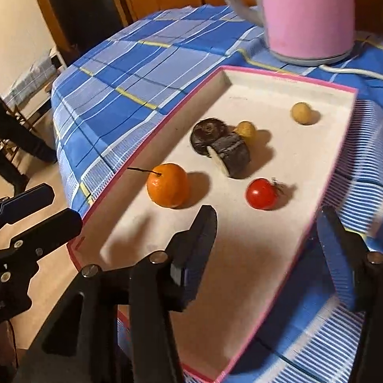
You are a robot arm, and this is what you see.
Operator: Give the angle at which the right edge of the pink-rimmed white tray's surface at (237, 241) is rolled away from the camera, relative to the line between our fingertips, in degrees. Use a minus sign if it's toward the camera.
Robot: -7
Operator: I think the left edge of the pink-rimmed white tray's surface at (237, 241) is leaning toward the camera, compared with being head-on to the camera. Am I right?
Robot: No
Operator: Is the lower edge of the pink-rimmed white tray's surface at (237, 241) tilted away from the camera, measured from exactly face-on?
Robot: No
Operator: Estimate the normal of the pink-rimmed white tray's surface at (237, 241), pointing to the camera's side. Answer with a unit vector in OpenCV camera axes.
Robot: x=-0.36, y=-0.50, z=-0.79
